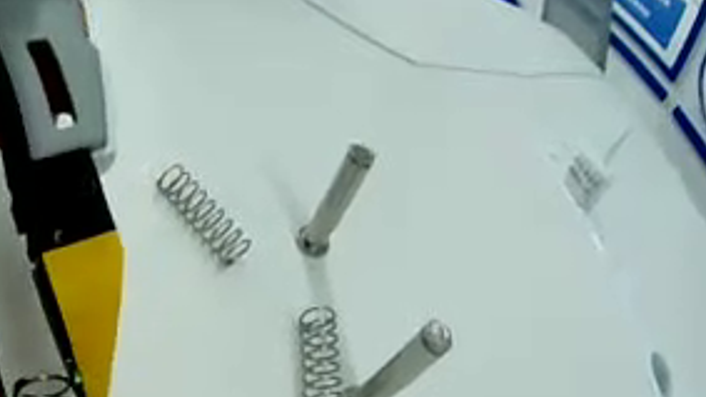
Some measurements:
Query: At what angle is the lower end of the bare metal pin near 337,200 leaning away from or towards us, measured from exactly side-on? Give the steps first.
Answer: Ends: lower 305,253; upper 367,147
Axis, upper to lower (right, down, forward): (-0.44, 0.67, 0.60)
Result: Away from us by 38 degrees.
